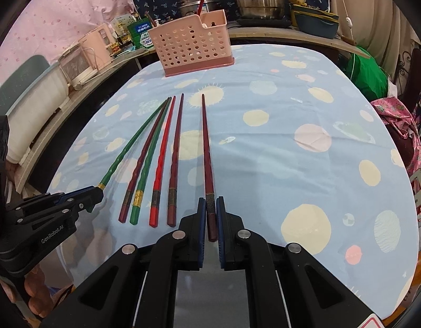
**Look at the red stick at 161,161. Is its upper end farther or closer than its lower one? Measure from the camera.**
Farther

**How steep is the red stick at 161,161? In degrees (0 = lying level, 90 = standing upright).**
1 degree

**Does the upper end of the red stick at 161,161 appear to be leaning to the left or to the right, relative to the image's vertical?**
Right

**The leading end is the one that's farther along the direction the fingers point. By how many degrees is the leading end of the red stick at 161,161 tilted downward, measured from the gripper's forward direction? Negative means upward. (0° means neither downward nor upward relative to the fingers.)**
-37

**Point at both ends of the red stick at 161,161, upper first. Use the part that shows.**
174,96 and 153,227

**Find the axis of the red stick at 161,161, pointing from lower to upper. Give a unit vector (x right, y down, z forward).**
x=-0.06, y=-0.79, z=0.61

